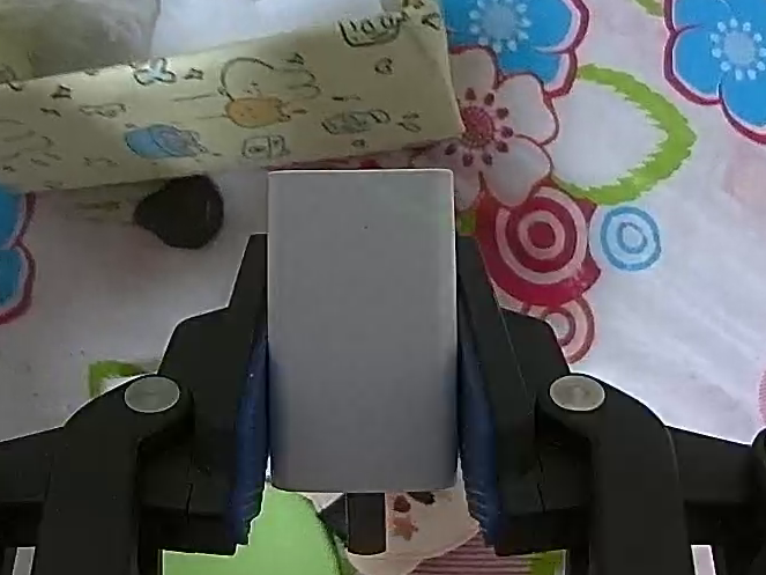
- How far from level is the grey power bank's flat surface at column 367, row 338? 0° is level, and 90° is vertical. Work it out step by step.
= Normal (right, down, forward): [0.01, 0.04, -1.00]
Up: [-0.08, -0.15, -0.98]
Result: 13 deg.
